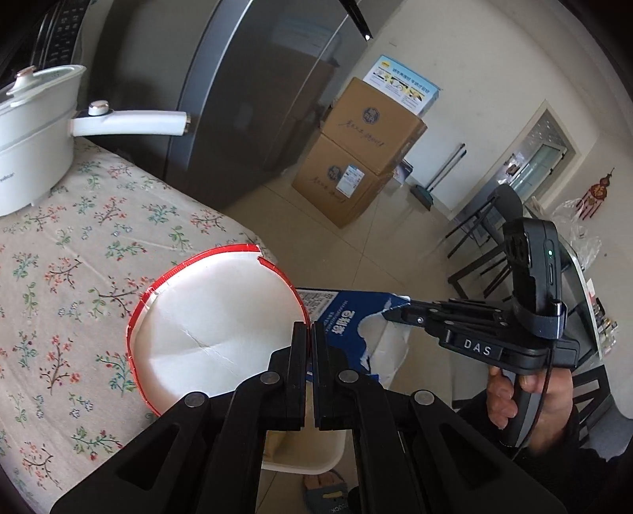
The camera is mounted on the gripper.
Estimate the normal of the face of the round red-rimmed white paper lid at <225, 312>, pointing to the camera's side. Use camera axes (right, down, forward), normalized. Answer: x=-0.03, y=-0.34, z=-0.94
